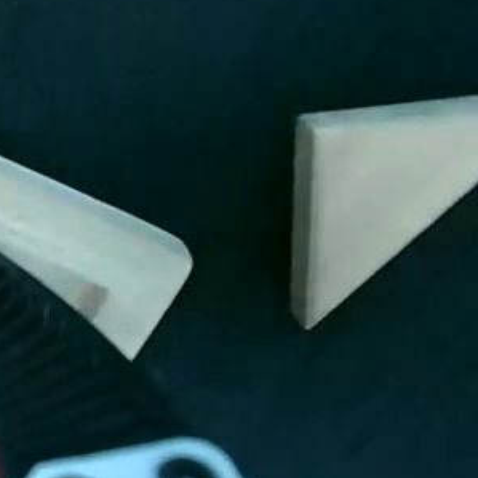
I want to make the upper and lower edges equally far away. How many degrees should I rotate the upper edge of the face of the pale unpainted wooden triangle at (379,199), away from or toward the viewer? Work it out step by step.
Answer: Normal (right, down, forward): [0.28, 0.47, -0.83]
Result: turn it away from the viewer by 28°
